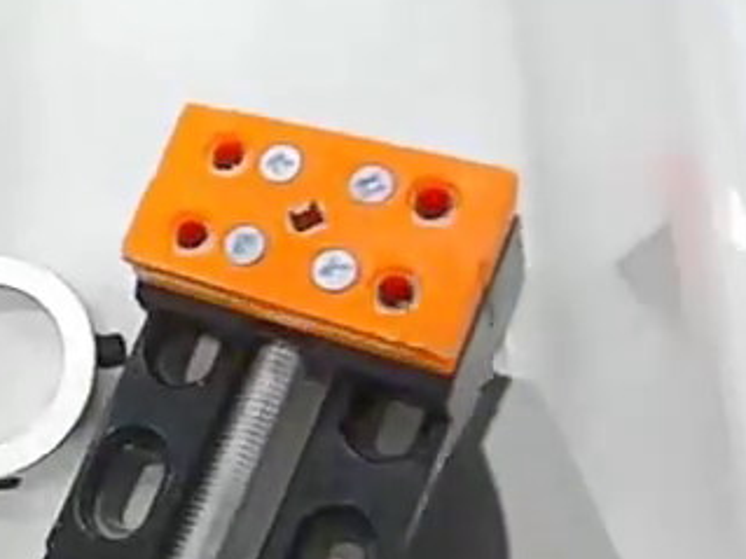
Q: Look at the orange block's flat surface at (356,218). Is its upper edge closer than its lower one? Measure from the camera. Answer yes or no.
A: No
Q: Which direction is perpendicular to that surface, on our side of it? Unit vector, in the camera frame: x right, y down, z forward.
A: [-0.03, -0.34, -0.94]
